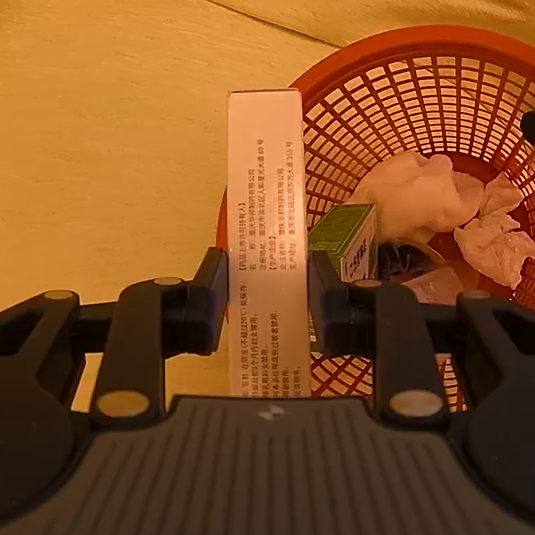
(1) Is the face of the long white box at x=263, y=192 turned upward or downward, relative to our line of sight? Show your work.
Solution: Normal (right, down, forward): x=-0.06, y=-0.12, z=-0.99
Result: up
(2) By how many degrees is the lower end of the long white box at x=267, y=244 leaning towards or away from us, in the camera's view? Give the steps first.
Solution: Ends: lower x=270, y=397; upper x=265, y=89
Axis, upper to lower (right, down, forward): x=0.01, y=1.00, z=-0.08
Result: towards by 8 deg
